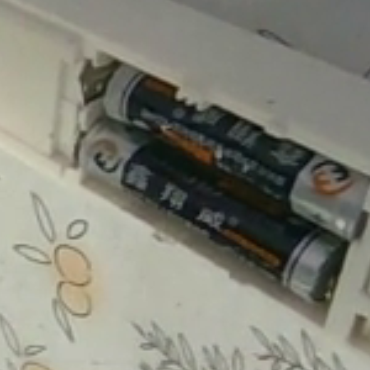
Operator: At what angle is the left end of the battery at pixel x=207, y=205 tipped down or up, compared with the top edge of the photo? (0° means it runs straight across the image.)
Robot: 31° up
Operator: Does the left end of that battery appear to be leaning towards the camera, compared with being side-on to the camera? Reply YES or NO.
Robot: NO
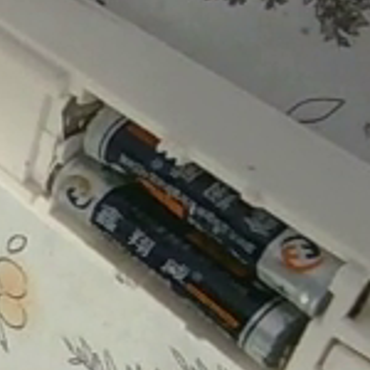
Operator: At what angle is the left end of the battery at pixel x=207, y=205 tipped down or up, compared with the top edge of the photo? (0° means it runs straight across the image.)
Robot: 35° up
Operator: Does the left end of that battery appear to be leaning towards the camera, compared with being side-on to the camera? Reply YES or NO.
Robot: NO
